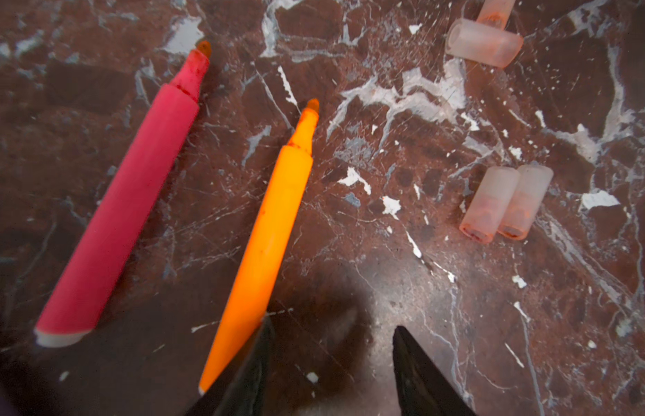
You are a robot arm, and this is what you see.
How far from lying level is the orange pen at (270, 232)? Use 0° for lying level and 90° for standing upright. 2 degrees
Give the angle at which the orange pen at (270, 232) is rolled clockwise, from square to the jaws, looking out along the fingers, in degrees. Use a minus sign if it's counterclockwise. 23
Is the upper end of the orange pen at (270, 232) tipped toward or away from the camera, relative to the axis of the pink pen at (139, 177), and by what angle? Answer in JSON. {"direction": "away", "degrees": 2}
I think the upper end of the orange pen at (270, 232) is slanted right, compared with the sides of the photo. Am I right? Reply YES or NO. YES
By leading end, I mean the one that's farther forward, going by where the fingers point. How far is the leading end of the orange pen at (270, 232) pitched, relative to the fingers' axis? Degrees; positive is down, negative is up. -53
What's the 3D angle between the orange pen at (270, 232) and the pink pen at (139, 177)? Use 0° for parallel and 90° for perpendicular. 3 degrees
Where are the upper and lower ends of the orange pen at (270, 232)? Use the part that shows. (317, 100) and (212, 396)
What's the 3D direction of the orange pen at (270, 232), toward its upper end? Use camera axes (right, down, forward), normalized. x=0.32, y=-0.93, z=0.16
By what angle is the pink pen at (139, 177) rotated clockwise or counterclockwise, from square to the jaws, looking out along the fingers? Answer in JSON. {"direction": "clockwise", "degrees": 26}
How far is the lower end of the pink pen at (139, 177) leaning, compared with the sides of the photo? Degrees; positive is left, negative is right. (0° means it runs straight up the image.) 27
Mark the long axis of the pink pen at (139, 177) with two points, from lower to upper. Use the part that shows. (52, 347) and (208, 42)
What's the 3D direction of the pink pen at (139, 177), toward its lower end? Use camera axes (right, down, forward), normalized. x=-0.37, y=0.92, z=-0.14
